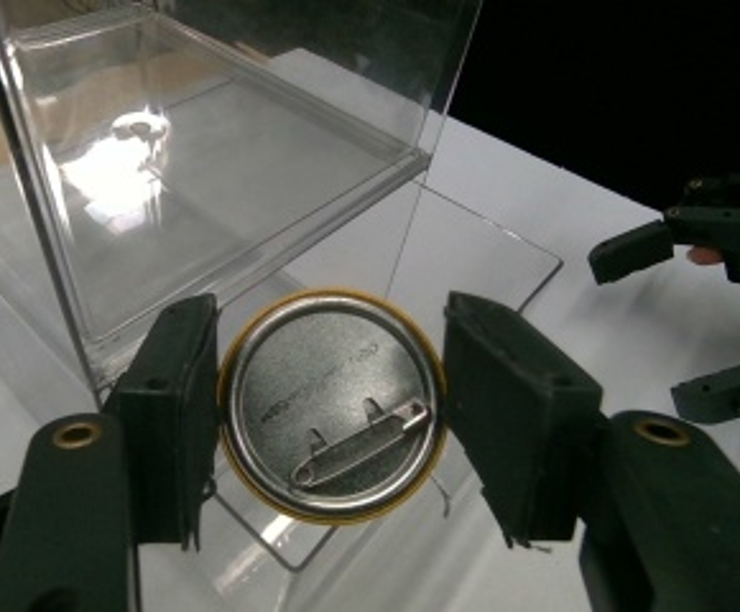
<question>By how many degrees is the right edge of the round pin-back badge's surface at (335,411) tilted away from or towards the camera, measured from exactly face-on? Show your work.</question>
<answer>Normal (right, down, forward): x=0.14, y=-0.22, z=-0.97
Result: Away by 5°</answer>
